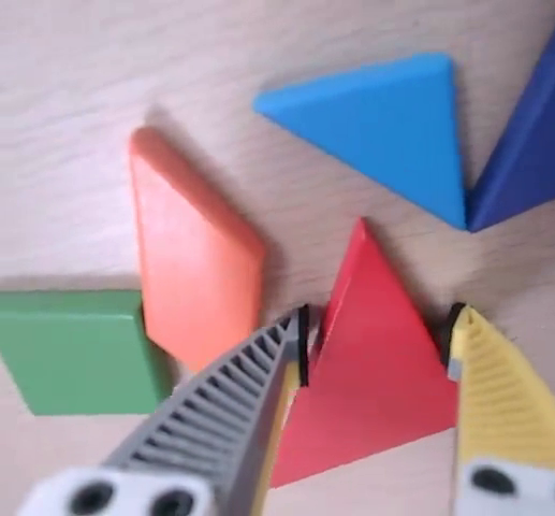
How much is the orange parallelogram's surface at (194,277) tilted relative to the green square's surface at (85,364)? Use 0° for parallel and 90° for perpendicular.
2°
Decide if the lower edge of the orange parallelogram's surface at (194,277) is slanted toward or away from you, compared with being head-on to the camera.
away
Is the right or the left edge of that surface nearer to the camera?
right
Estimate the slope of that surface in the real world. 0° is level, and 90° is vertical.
2°
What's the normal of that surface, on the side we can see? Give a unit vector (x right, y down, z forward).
[-0.07, 0.59, -0.81]
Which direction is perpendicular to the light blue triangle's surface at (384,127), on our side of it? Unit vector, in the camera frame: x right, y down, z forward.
[-0.06, 0.60, -0.80]
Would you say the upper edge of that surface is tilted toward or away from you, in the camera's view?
toward
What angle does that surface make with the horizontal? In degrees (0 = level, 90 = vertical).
1°
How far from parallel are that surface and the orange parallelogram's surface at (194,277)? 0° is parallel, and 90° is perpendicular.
1°
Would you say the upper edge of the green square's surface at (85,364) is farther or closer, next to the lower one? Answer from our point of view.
closer
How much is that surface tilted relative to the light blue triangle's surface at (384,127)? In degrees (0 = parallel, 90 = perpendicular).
1°
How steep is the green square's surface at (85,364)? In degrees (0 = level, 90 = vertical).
1°
